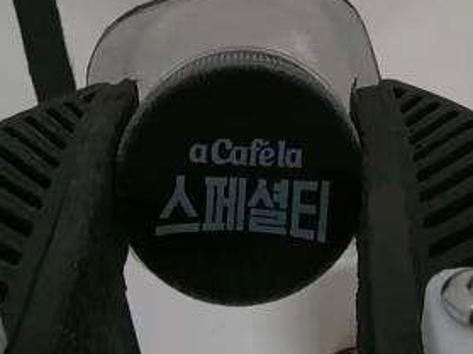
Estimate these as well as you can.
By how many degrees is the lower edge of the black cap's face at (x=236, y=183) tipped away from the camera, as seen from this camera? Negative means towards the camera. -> 20
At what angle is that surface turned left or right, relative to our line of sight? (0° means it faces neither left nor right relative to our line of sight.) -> 5° left.
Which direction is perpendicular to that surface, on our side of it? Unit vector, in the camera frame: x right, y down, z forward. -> [-0.09, 0.32, -0.94]
